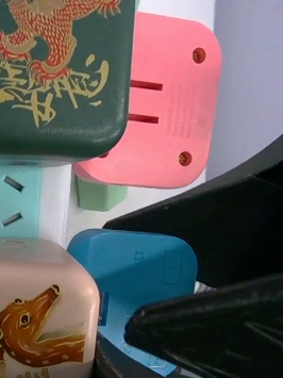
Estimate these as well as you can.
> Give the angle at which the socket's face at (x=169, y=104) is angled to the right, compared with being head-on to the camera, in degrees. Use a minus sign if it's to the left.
28
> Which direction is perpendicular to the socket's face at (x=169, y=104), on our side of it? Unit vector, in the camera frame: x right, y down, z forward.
x=0.42, y=-0.03, z=-0.91
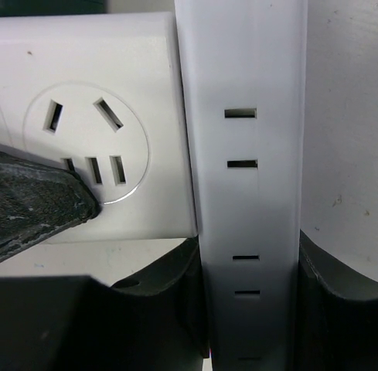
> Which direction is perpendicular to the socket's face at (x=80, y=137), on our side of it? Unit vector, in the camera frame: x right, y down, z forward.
x=-0.15, y=0.31, z=-0.94
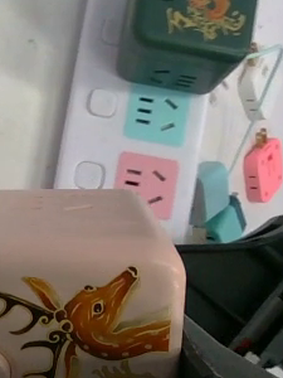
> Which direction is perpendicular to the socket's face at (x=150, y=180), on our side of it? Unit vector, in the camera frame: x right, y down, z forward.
x=0.06, y=-0.02, z=-1.00
